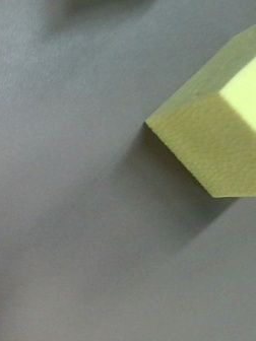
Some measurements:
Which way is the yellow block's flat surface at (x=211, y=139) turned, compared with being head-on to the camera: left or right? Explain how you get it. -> Normal (right, down, forward): [-0.65, 0.67, -0.35]
Result: Left
